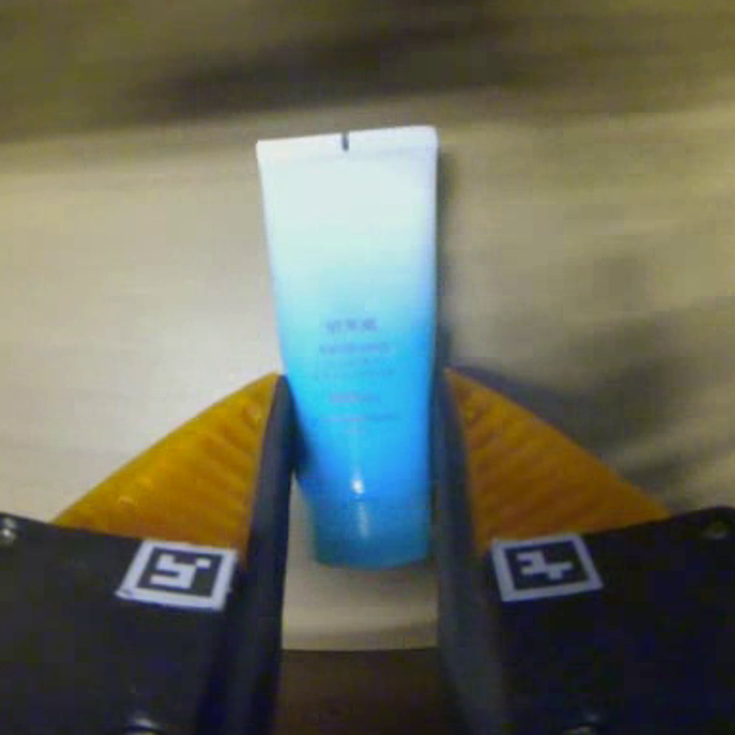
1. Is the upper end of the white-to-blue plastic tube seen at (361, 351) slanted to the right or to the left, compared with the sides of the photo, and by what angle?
3 deg left
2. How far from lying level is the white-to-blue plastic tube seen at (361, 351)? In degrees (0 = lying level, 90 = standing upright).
12 deg
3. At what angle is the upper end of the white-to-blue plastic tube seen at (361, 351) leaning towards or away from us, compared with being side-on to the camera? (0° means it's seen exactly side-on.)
11 deg towards
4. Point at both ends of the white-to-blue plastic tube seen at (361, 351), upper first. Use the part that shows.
(350, 128) and (372, 571)
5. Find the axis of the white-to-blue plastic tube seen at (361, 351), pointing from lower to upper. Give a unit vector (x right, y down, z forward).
x=-0.04, y=-0.98, z=-0.20
